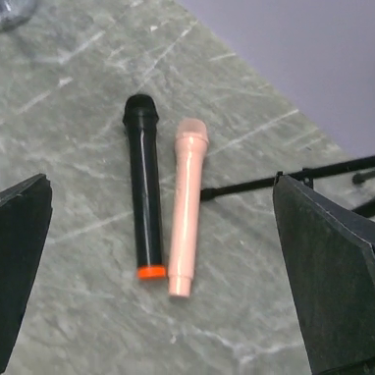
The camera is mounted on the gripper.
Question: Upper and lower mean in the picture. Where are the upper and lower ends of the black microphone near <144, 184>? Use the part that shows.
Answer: <137, 94> and <152, 278>

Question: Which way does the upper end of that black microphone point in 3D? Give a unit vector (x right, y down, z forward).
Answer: x=-0.12, y=-0.95, z=0.28

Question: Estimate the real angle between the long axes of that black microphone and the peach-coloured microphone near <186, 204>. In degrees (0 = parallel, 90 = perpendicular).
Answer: 11 degrees

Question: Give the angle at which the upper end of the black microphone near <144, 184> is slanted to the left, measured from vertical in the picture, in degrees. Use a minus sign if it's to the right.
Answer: 5

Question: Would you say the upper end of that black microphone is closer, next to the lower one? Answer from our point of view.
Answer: no

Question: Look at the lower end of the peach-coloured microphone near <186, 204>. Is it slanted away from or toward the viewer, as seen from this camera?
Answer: toward

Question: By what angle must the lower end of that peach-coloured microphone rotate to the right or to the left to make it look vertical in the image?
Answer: turn it 4 degrees right

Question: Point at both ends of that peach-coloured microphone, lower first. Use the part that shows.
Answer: <179, 296> and <192, 119>

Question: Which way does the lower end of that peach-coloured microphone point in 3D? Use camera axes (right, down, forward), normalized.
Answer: x=-0.07, y=0.94, z=-0.33

